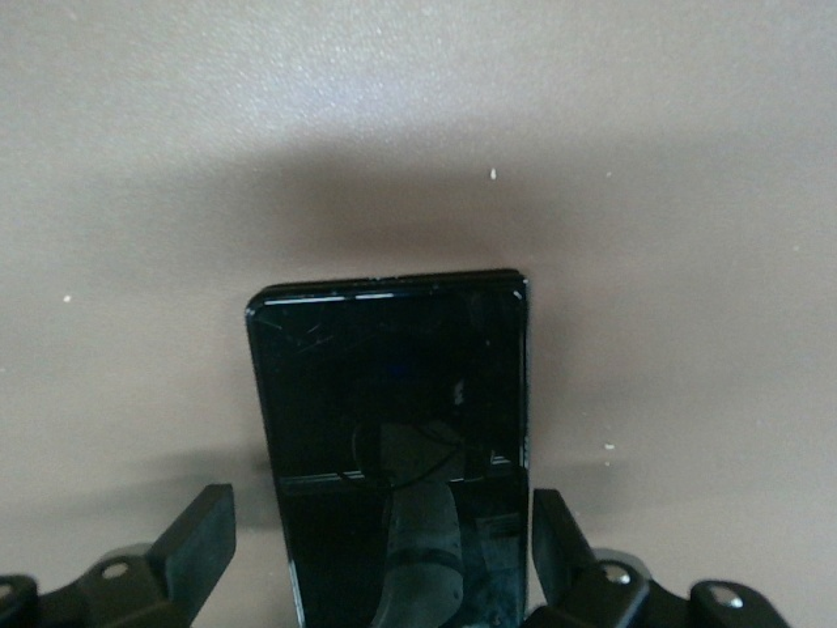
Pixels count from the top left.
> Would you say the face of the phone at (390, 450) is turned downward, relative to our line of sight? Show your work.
Normal (right, down, forward): x=0.01, y=0.29, z=-0.96
Result: Yes
